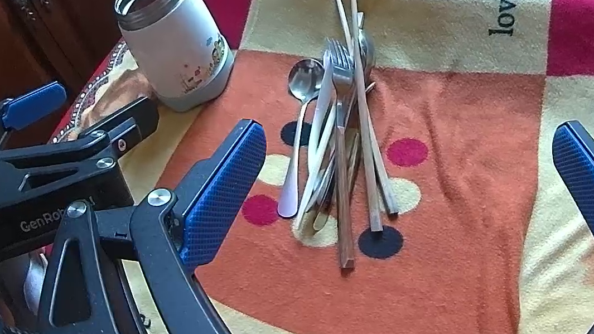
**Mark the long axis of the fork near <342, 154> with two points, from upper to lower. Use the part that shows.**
<343, 39> and <346, 269>

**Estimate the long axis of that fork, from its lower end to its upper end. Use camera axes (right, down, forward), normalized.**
(0.05, -0.97, 0.22)

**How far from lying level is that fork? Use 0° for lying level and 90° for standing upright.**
12 deg

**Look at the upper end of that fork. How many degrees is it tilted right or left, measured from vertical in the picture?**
1 deg left

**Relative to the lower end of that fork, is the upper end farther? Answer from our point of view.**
Yes

